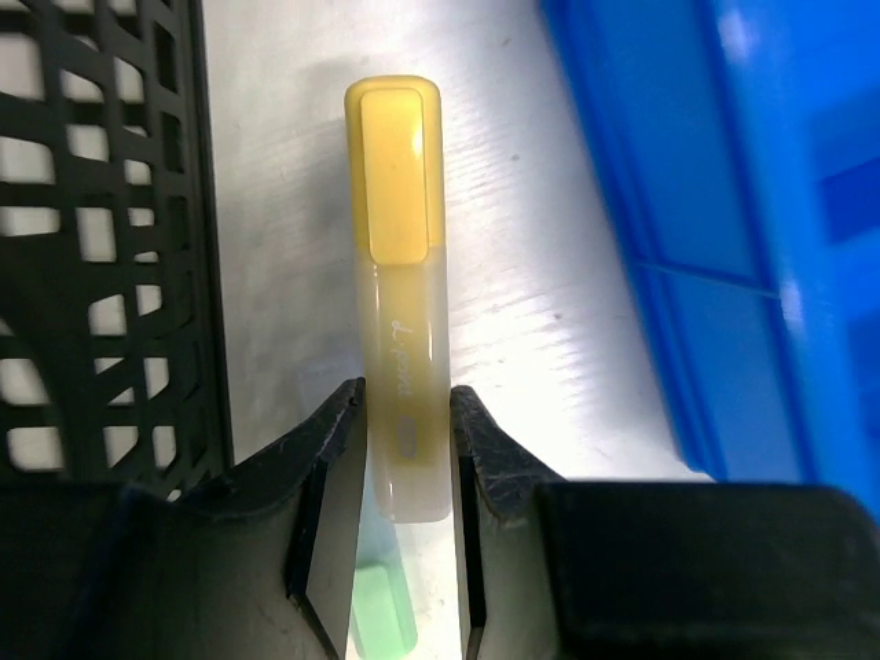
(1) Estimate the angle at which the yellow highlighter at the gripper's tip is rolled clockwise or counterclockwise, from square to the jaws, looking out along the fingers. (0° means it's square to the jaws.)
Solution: 1° counterclockwise
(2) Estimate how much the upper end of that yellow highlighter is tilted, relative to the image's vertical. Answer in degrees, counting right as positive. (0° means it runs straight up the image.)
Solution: -2
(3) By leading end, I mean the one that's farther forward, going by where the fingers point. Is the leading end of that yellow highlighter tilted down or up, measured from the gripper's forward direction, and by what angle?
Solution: 58° up
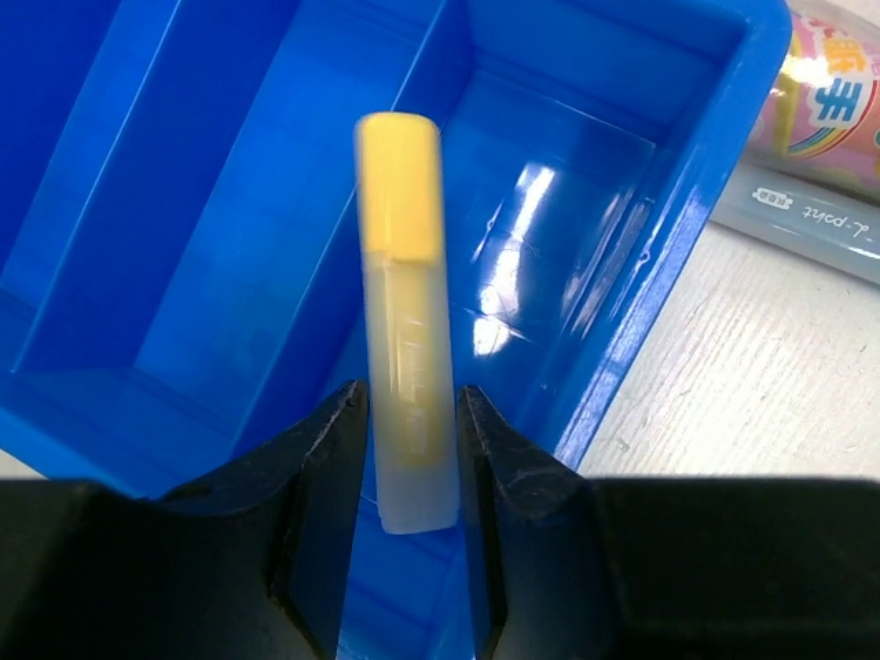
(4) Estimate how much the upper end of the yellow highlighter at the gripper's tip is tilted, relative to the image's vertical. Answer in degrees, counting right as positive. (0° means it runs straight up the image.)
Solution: -3
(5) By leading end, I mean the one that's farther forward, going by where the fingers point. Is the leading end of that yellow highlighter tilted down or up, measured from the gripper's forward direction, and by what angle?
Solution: 45° up
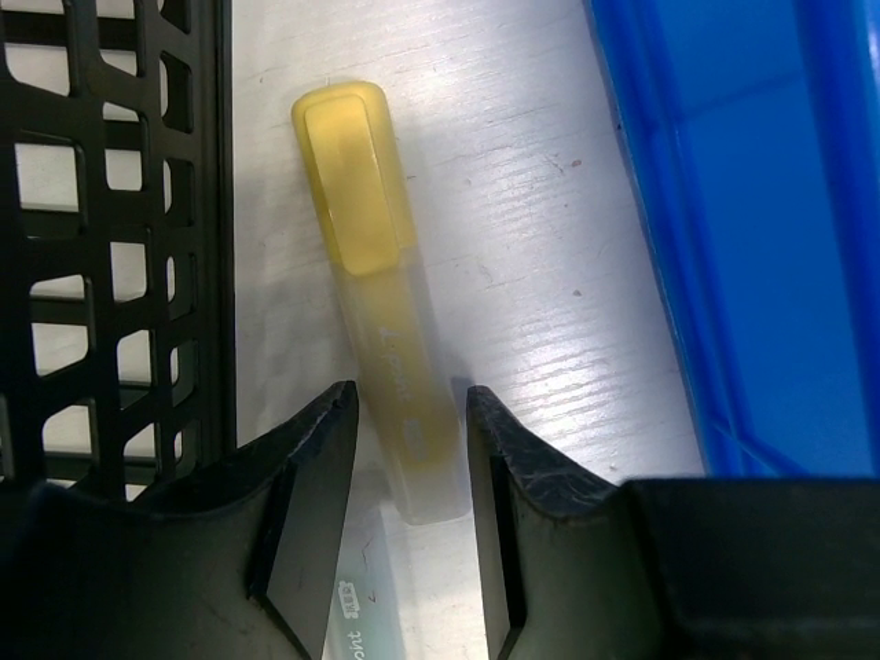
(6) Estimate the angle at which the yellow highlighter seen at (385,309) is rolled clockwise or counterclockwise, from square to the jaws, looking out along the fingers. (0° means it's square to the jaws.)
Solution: 14° counterclockwise
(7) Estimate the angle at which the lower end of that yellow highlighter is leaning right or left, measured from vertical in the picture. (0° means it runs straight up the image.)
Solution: 13° right
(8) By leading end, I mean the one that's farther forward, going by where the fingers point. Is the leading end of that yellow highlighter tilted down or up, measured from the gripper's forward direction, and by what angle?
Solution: 57° up
